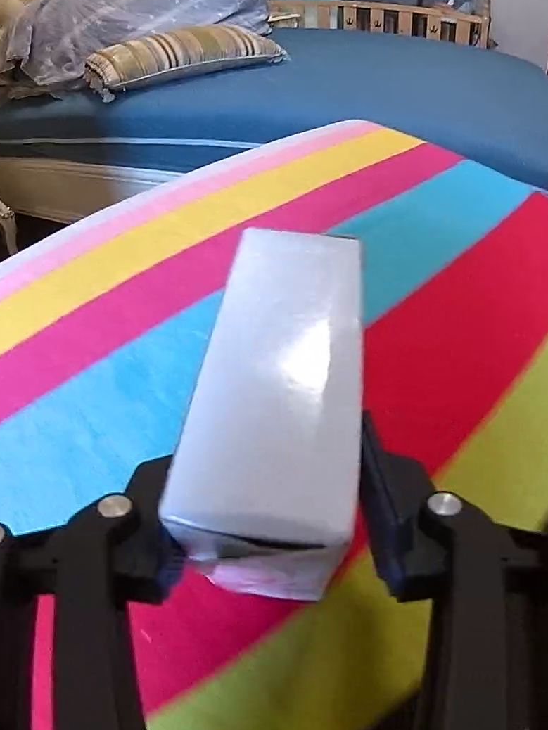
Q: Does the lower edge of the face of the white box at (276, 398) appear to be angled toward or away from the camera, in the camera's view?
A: Toward
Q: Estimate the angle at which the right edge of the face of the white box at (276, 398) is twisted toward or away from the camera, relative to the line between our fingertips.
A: 0°
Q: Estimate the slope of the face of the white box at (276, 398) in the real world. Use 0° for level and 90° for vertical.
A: 4°
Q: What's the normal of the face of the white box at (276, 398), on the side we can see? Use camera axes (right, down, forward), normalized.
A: (0.00, -0.58, -0.81)
